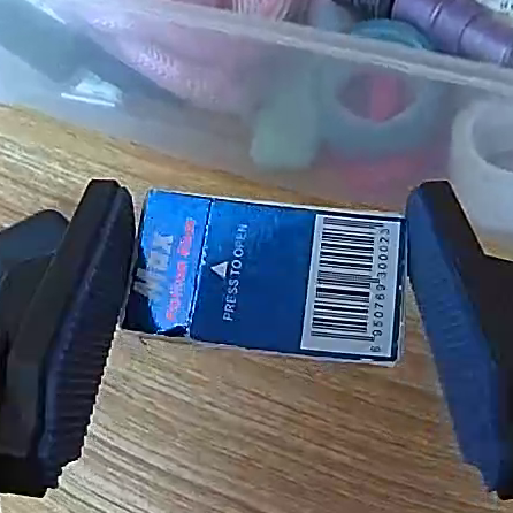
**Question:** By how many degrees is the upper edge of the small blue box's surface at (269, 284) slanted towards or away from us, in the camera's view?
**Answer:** 13° away from us.

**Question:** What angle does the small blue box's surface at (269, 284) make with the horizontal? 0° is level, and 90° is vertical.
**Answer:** 18°.

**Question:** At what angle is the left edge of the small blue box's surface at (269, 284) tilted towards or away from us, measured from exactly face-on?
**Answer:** 0°.

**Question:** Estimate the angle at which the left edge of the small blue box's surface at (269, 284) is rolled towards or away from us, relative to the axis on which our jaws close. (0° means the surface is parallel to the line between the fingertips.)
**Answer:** 1° away from us.

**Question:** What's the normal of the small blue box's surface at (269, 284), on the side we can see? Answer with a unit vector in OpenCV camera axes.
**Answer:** (-0.02, -0.27, -0.96)

